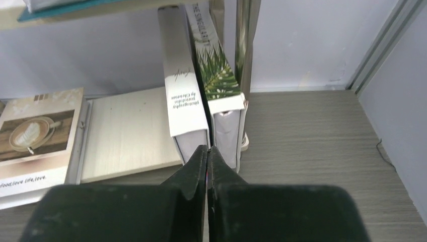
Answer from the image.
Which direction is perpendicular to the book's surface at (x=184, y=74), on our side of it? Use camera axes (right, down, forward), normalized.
[-0.02, -0.61, -0.79]
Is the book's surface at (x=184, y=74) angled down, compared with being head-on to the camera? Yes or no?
No
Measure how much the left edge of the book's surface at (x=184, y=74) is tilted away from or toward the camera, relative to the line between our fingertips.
Away by 2°
